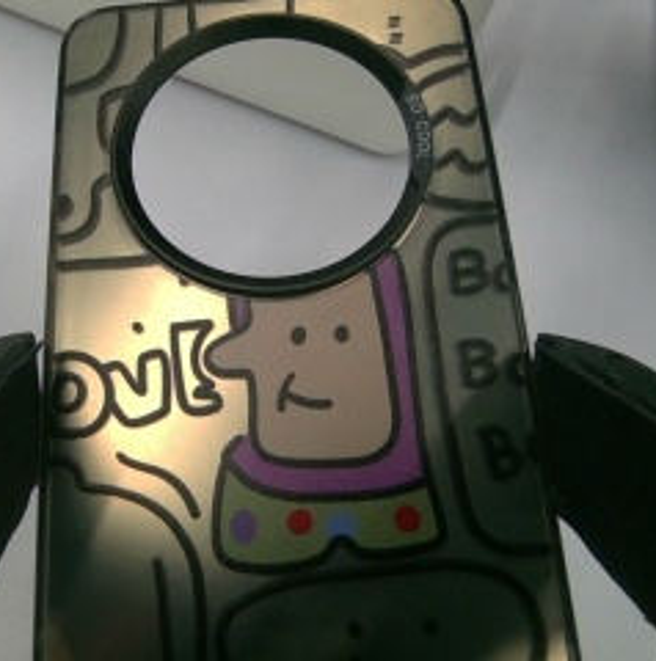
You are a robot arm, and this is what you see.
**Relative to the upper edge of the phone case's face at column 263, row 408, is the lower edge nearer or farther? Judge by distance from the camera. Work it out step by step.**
Normal (right, down, forward): (0.10, -0.28, -0.95)
Result: Nearer

